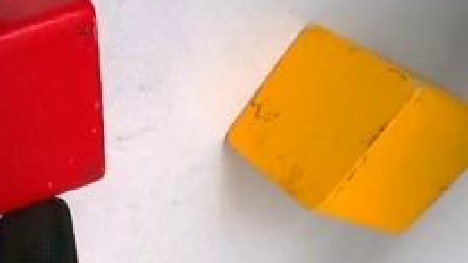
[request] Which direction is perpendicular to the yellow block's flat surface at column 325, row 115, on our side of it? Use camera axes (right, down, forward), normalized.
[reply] [-0.63, -0.21, -0.75]
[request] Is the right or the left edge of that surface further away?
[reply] left
